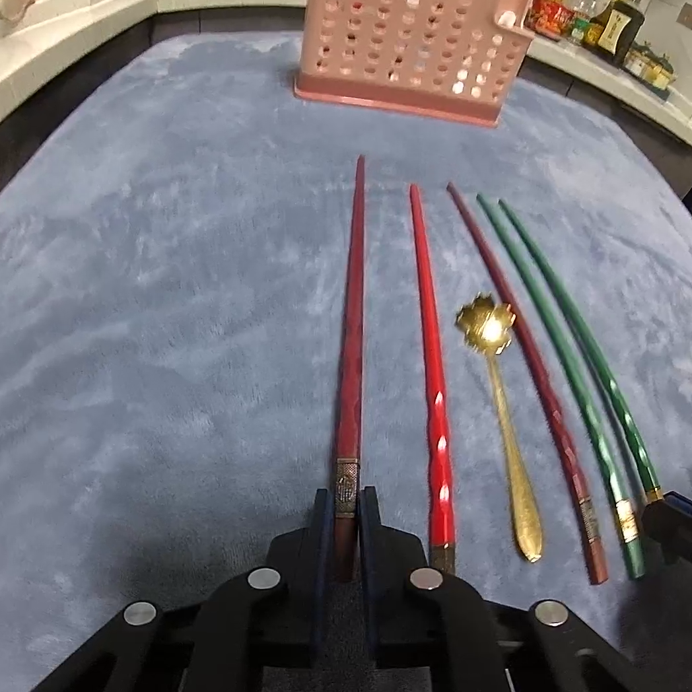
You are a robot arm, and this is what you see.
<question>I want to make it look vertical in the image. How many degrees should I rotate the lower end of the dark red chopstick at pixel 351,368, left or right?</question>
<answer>Turn it 3° right.</answer>
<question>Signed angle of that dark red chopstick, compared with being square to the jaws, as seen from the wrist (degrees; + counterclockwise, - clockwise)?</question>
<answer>-4</answer>
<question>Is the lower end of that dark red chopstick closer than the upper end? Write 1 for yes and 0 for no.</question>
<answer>1</answer>
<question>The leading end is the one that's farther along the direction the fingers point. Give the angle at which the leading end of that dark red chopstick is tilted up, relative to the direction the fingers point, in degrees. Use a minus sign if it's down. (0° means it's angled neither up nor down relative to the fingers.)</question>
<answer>48</answer>
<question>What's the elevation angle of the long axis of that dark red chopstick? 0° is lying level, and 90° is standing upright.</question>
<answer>2°.</answer>
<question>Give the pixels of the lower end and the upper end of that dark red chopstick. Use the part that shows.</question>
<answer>341,581 and 360,156</answer>
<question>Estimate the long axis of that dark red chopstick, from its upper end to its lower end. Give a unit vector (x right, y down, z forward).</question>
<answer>(-0.04, 0.83, -0.56)</answer>
